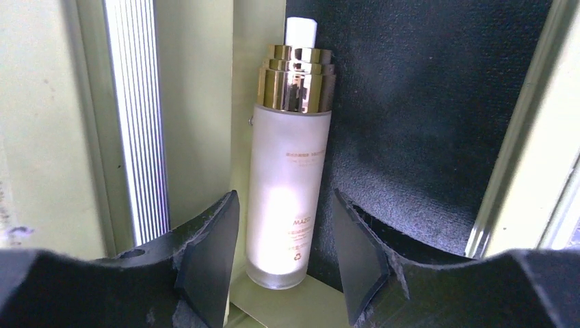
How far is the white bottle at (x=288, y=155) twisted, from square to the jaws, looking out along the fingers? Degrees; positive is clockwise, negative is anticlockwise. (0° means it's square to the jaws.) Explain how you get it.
Ends: upper (x=299, y=18); lower (x=276, y=289)
Axis, lower to upper (right, down, forward): x=0.08, y=-0.95, z=-0.31
Fingers: x=0.00, y=-0.77, z=0.63
Result: 6
